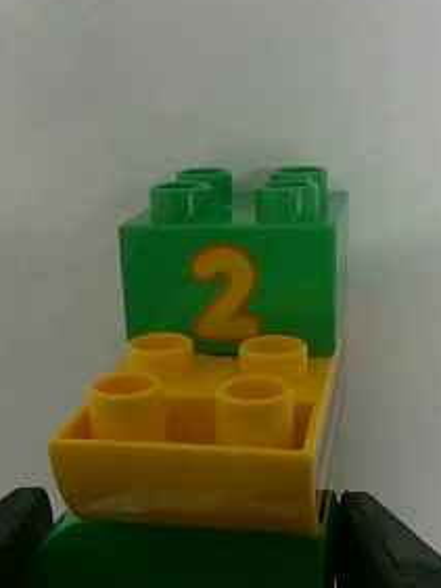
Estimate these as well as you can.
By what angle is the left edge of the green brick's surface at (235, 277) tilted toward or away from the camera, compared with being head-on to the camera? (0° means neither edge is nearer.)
away by 10°
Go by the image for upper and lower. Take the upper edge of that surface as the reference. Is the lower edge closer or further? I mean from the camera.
further
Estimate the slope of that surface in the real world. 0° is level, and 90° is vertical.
3°
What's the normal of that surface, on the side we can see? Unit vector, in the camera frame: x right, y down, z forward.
x=-0.18, y=0.23, z=-0.96
